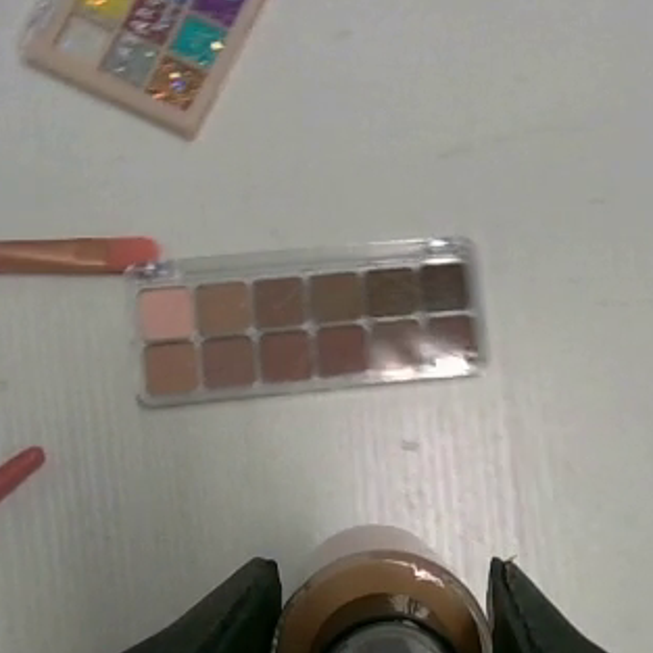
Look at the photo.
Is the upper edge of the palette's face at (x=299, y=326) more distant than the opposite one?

Yes

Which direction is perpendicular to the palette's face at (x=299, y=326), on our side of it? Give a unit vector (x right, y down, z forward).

[0.00, -0.29, -0.96]

